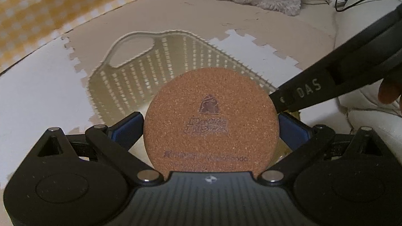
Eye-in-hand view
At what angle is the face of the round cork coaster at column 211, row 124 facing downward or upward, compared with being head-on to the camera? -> Upward by 18°
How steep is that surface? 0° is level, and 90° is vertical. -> 13°
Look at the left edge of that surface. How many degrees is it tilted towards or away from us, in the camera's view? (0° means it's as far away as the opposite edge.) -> Away from us by 3°
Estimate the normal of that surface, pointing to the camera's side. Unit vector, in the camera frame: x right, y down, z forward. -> [-0.10, -0.36, -0.93]
